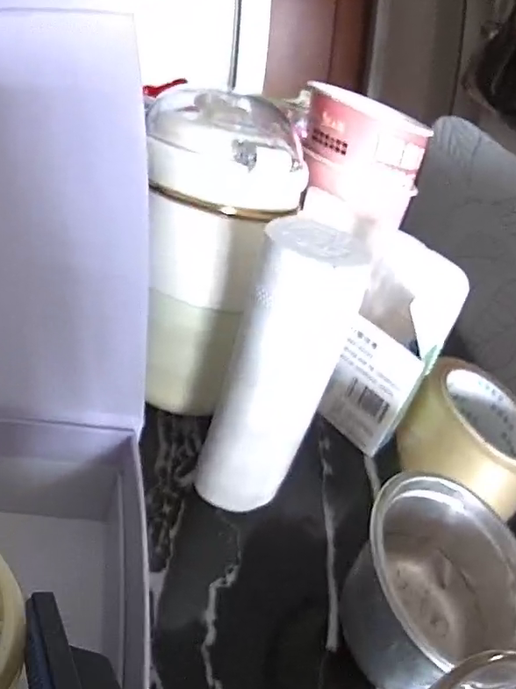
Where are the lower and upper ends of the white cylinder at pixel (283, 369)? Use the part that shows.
(224, 510) and (327, 225)
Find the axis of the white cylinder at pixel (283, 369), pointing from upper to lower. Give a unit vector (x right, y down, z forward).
x=-0.28, y=0.82, z=0.51
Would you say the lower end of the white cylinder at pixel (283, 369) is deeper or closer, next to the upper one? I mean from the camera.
deeper
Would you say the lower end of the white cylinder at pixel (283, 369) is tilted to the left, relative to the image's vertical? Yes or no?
yes
